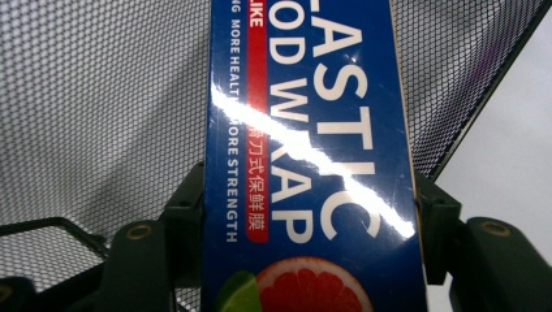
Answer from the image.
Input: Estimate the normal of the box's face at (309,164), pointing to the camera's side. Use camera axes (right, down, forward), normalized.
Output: [-0.02, -0.22, -0.98]
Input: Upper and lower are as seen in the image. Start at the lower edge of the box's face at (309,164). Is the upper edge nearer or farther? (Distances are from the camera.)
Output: Farther
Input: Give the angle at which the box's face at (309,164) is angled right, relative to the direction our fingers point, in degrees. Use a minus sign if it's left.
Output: -2
